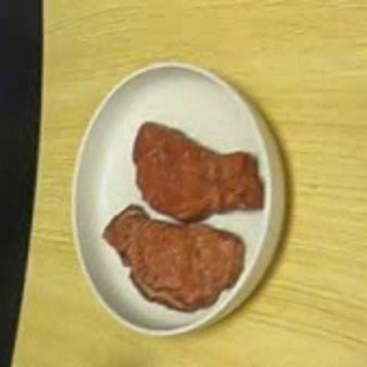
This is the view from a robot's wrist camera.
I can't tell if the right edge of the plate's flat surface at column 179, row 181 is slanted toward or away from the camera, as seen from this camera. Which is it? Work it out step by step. Normal (right, down, forward): (-0.69, -0.15, -0.71)
Result: Toward
